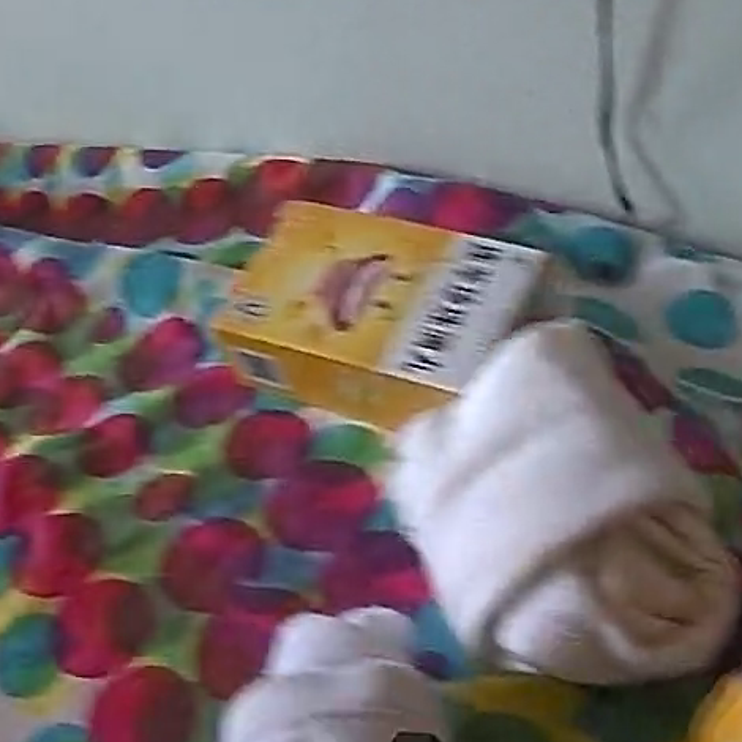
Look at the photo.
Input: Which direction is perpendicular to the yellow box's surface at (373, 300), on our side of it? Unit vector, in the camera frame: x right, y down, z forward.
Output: x=-0.27, y=-0.55, z=-0.79
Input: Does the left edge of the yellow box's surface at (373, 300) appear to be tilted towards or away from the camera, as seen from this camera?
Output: Away
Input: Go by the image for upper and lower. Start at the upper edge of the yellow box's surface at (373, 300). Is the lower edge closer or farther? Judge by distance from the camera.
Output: Closer
